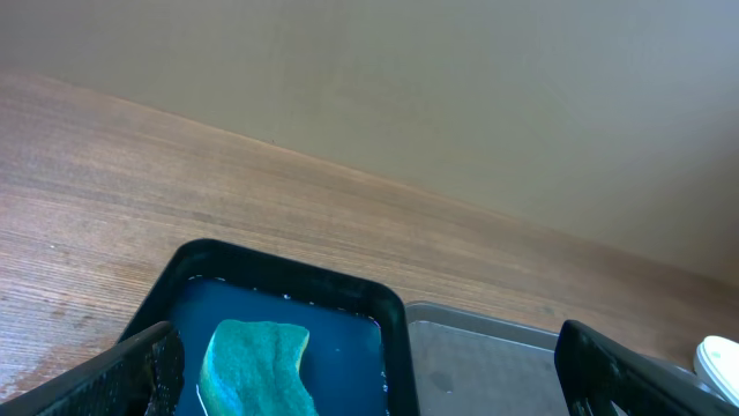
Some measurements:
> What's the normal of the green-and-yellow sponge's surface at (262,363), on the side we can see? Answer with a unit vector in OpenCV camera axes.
(0.31, -0.80, -0.51)
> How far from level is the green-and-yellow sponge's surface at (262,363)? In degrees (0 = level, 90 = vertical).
4 deg
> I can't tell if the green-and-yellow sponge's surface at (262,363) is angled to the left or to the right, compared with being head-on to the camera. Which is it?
Right
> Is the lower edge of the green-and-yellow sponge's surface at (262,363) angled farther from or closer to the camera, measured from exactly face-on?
Closer
